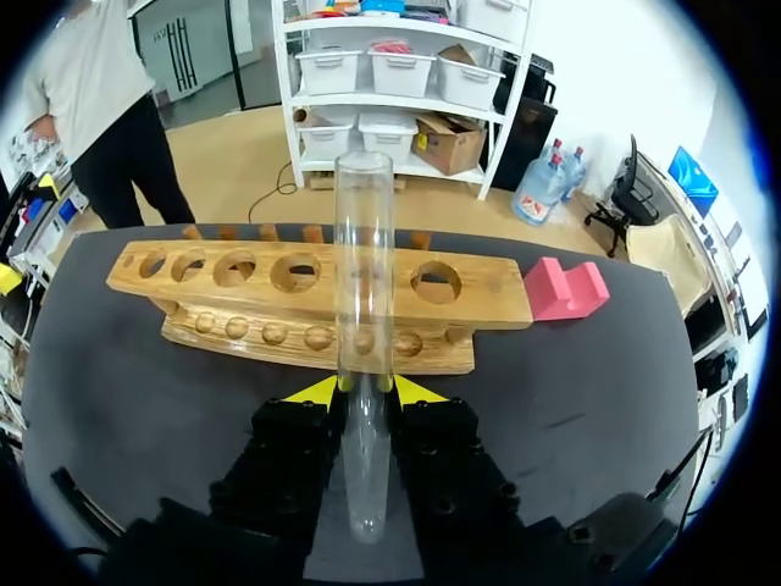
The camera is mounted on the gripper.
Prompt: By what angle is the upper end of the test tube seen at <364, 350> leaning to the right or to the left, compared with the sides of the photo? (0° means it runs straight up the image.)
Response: 1 deg left

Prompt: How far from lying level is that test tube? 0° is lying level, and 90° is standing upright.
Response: 28 deg

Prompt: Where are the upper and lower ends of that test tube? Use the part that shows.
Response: <363, 151> and <370, 542>

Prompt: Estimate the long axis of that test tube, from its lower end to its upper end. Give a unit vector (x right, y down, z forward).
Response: (-0.02, -1.00, 0.05)

